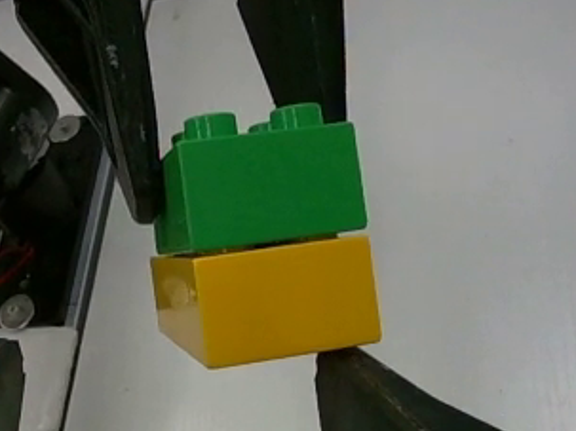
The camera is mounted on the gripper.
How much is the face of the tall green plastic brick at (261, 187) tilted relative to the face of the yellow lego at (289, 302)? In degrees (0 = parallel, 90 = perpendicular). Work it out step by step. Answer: Normal (right, down, forward): x=0.28, y=-0.08, z=-0.96
Other normal: x=0.28, y=-0.01, z=-0.96
Result: 4°
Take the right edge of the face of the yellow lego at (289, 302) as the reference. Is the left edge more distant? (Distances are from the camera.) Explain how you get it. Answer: Normal (right, down, forward): x=0.28, y=-0.01, z=-0.96
Result: No
